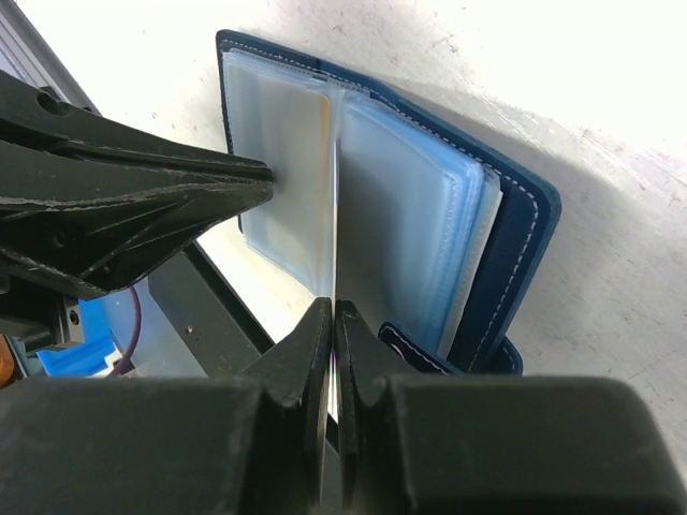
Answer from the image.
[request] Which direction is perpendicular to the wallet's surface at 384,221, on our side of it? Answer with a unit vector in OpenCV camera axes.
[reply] (-0.84, 0.25, -0.48)
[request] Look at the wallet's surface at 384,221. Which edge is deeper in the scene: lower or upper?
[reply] Lower
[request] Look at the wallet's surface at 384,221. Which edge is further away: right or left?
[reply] Left
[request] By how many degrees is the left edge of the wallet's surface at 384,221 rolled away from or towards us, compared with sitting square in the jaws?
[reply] Away by 57 degrees
